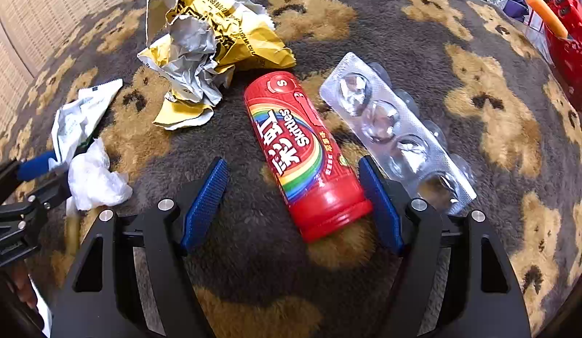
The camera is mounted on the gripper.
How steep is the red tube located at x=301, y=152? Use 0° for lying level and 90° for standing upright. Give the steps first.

Ends: lower x=339, y=228; upper x=264, y=75
Axis, upper to lower (right, down, forward): x=0.39, y=0.87, z=-0.32
Up: x=-0.09, y=-0.36, z=-0.93
Result: 3°

